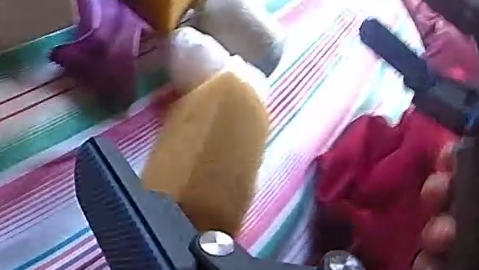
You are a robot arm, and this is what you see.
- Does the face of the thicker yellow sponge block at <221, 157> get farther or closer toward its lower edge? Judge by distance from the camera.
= closer
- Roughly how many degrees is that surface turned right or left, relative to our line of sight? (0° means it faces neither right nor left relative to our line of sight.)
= right by 39°
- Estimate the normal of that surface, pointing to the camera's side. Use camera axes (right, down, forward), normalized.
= (0.63, -0.27, -0.73)
